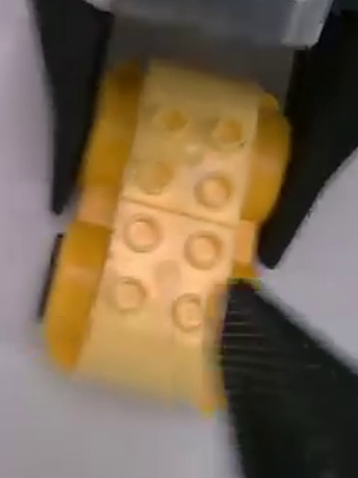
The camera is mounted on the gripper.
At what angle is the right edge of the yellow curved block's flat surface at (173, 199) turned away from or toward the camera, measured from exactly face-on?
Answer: Away from the camera by 7 deg.
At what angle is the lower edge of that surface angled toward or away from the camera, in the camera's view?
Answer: Toward the camera by 11 deg.
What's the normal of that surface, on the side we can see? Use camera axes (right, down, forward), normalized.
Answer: (0.13, -0.13, -0.98)
